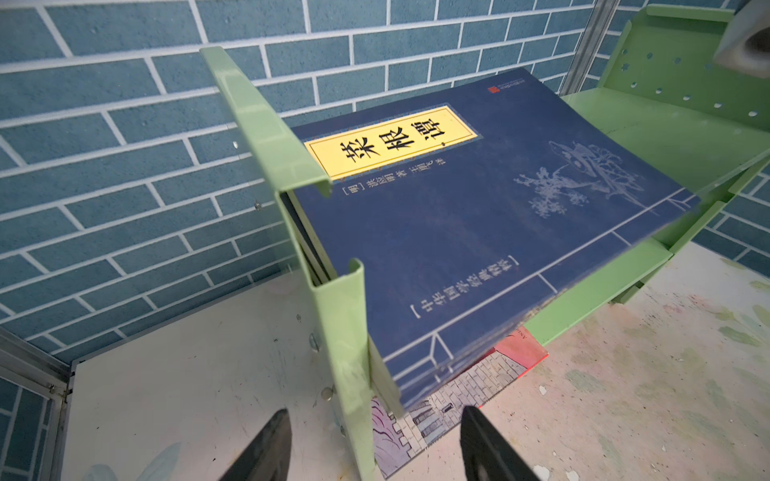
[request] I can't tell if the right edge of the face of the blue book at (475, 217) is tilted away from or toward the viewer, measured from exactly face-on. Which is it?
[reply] Away from the viewer.
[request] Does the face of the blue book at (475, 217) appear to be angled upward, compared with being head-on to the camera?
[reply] Yes.
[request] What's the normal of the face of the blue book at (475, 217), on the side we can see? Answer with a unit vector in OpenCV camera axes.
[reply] [0.12, -0.62, -0.78]
